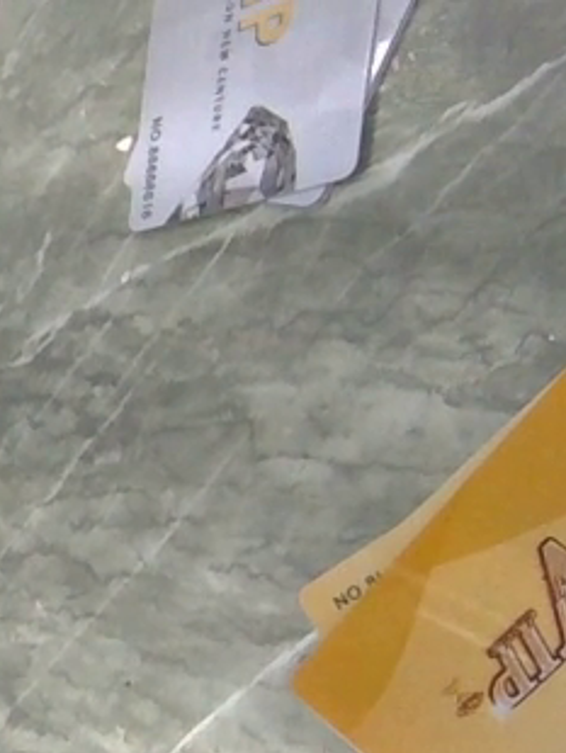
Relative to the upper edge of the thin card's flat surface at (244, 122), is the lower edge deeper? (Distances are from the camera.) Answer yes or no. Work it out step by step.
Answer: Normal (right, down, forward): (-0.53, -0.19, -0.82)
Result: no
